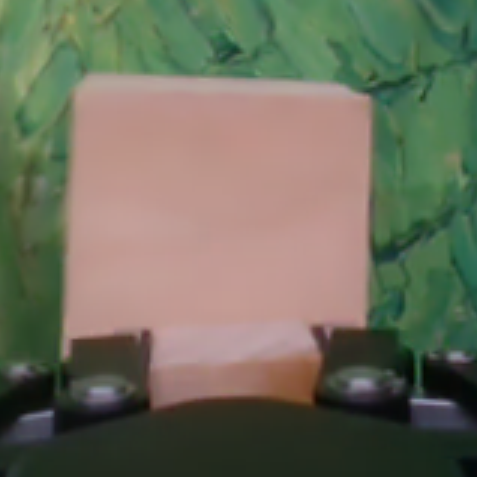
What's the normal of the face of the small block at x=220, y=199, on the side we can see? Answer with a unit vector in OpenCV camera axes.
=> x=0.07, y=0.15, z=-0.99
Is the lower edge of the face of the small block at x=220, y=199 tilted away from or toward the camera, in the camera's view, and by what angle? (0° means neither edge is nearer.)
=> Away by 7 deg.
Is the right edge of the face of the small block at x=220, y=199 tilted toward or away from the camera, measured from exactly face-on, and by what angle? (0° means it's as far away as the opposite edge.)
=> Away by 3 deg.
